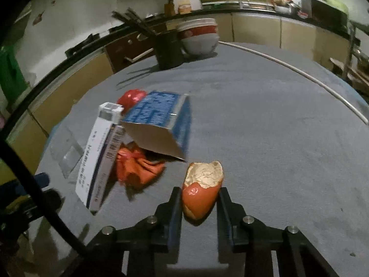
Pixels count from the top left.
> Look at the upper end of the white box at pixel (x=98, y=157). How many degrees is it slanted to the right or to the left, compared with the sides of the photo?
17° right
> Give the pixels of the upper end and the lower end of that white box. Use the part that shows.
(x=119, y=104) and (x=86, y=212)
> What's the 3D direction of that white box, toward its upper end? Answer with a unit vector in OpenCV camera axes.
(0.35, -0.92, 0.16)
